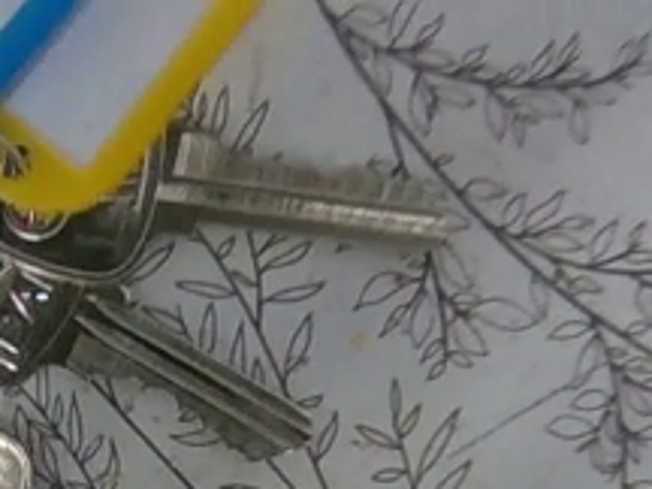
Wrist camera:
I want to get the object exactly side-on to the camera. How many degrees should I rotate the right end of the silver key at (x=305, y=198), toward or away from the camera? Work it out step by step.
Ends: right (x=458, y=221); left (x=159, y=177)
Axis, left to right (right, down, forward): (0.97, 0.20, 0.14)
Result: Turn it 7° toward the camera
